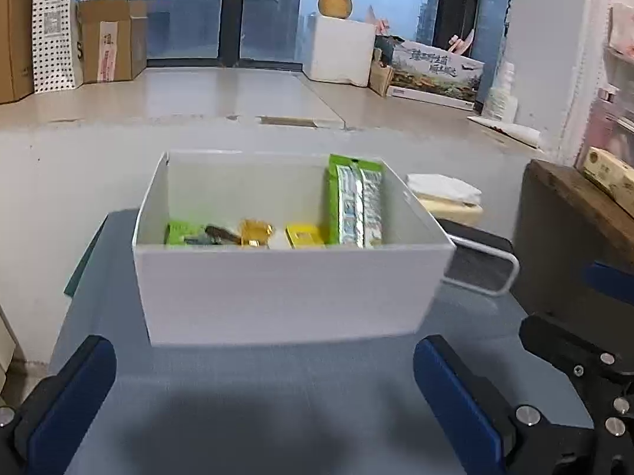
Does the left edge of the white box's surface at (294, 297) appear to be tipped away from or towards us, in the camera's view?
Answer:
towards us
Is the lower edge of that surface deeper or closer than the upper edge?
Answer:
deeper
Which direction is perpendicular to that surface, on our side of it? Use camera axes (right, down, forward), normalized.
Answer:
x=0.22, y=0.59, z=-0.78
